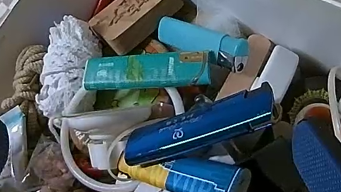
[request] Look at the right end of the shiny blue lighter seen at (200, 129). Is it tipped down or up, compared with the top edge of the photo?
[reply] Up
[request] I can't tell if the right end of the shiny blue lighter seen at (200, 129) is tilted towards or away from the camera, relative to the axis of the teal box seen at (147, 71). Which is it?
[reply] Towards
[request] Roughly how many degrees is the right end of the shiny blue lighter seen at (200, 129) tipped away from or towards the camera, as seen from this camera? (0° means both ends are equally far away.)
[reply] 28° towards
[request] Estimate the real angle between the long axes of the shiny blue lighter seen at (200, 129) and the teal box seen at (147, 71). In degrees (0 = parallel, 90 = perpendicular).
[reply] 22°
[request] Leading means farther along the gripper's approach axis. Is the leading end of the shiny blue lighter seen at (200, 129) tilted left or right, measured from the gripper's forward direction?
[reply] Left
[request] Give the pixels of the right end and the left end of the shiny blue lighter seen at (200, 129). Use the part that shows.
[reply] (275, 99) and (123, 154)
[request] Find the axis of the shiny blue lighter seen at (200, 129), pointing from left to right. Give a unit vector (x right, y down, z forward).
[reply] x=0.81, y=-0.34, z=-0.49
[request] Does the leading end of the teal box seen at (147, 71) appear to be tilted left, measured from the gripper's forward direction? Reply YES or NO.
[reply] YES
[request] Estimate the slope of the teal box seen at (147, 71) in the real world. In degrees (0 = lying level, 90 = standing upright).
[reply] 16°
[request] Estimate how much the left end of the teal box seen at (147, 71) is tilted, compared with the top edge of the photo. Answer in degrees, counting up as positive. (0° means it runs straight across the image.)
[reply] -3
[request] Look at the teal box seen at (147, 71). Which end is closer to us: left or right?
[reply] Right
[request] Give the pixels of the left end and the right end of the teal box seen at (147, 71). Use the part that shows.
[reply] (83, 74) and (211, 67)
